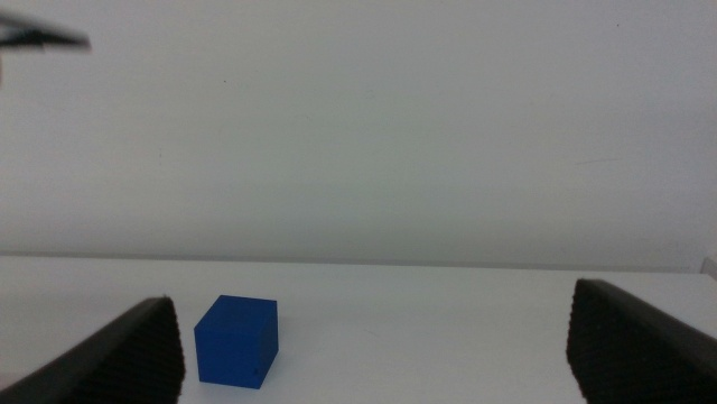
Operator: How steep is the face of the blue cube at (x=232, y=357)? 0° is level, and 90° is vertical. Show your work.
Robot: Normal (right, down, forward): [-0.18, 0.19, -0.96]
Up: [0.04, -0.94, -0.34]
Result: 82 degrees
